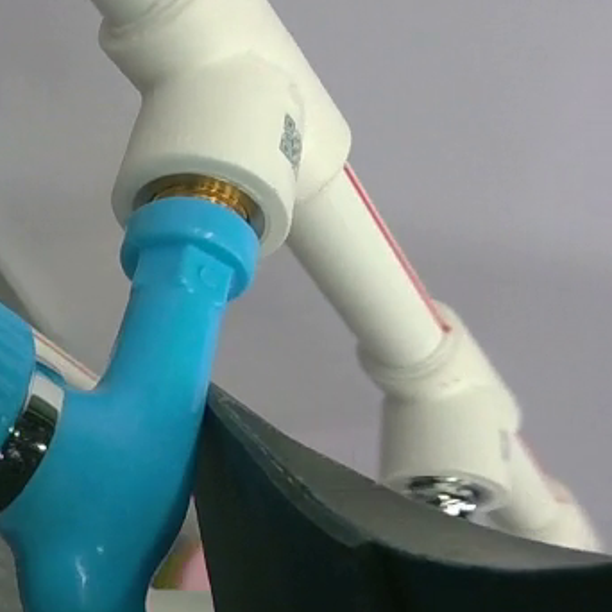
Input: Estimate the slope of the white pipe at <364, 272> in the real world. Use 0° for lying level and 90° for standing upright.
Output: 2 deg
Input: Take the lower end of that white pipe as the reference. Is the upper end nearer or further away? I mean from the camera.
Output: nearer
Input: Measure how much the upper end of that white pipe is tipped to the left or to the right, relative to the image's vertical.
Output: left by 30 deg
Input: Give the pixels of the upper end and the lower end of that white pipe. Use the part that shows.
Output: <314, 184> and <416, 363>
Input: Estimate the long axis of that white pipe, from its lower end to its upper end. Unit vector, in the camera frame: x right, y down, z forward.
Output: x=-0.37, y=-0.59, z=-0.72
